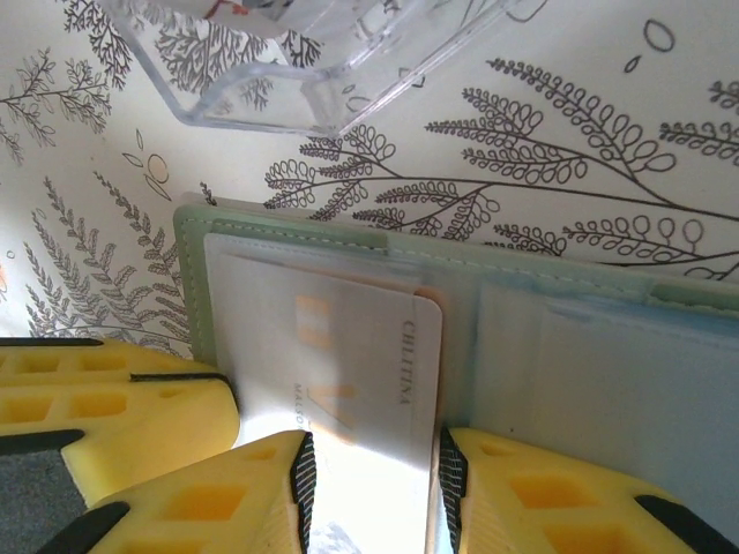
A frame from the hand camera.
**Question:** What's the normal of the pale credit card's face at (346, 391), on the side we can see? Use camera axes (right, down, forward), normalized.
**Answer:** (-0.50, 0.30, -0.81)

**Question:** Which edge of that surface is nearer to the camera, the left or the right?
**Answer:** right

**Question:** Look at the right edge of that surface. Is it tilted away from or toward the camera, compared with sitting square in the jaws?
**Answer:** toward

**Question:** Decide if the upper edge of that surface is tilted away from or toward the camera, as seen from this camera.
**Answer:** toward

